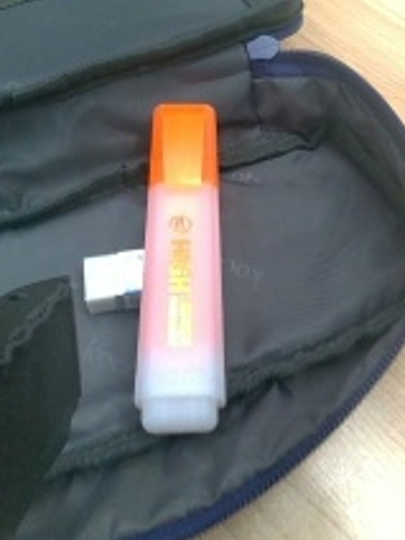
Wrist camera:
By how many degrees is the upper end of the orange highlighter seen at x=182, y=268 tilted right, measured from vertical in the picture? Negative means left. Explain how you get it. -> Ends: upper x=187, y=104; lower x=177, y=432
Result: 2
